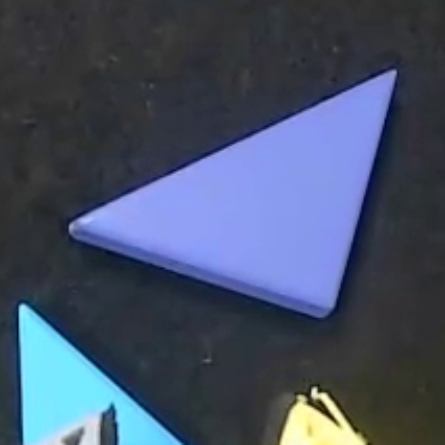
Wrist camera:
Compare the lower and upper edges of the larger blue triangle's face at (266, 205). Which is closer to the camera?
lower

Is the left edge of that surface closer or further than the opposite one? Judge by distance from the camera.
closer

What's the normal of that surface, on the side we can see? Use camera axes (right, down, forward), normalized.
[0.12, -0.29, -0.95]

